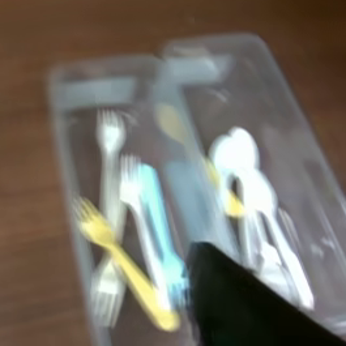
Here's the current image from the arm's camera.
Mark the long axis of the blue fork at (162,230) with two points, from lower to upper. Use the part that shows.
(182,304) and (143,163)
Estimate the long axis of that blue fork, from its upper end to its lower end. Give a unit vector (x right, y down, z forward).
x=0.26, y=0.92, z=-0.29
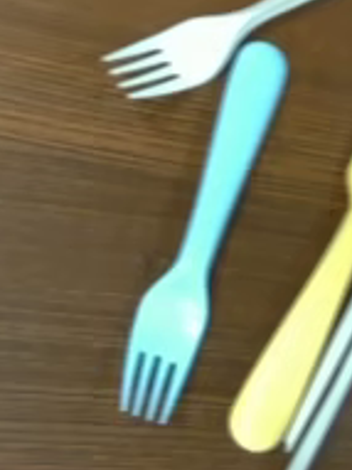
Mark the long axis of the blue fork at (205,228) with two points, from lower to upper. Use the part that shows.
(137,416) and (272,45)
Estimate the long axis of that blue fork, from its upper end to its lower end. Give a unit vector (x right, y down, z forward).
x=-0.34, y=0.91, z=-0.22
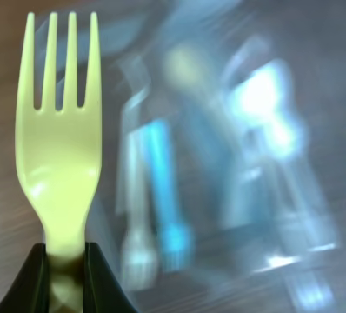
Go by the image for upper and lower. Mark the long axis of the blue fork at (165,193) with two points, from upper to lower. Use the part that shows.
(151,121) and (181,271)
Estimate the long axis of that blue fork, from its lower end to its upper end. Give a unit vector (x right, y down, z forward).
x=-0.19, y=-0.98, z=0.02
